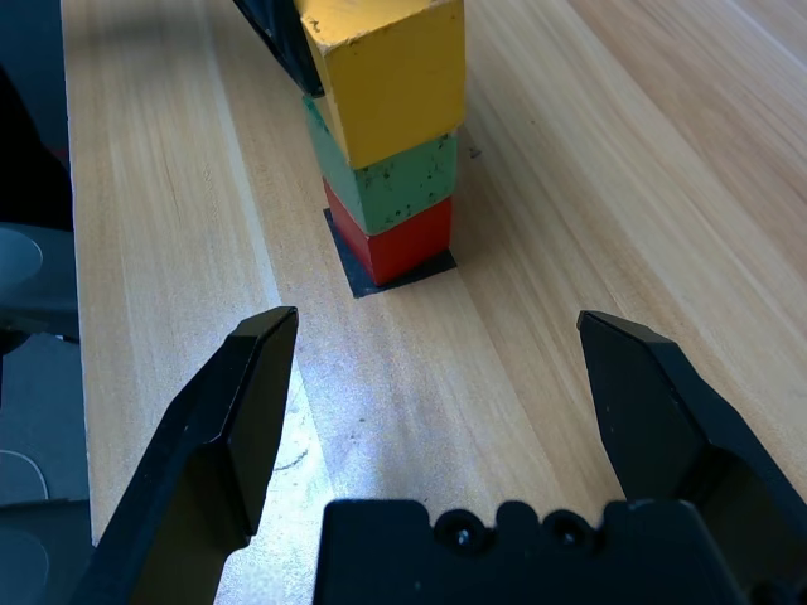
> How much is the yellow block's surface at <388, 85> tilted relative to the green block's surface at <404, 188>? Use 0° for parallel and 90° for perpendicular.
6°
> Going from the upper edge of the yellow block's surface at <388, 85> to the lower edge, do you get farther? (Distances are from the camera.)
yes
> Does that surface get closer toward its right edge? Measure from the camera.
no
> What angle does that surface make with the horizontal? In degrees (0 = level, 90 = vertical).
85°
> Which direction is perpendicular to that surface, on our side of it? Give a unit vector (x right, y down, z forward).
(0.42, 0.73, -0.54)
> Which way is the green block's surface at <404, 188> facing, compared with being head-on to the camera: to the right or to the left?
right
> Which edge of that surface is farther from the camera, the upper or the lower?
lower
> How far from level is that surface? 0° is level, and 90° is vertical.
88°
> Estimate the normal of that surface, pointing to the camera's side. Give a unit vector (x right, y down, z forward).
(0.50, 0.72, -0.47)
